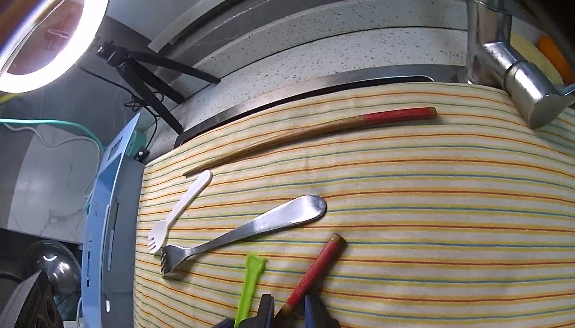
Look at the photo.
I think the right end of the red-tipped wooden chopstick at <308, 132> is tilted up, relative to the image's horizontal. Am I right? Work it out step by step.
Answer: Ends: right <437, 113>; left <183, 176>
Result: Yes
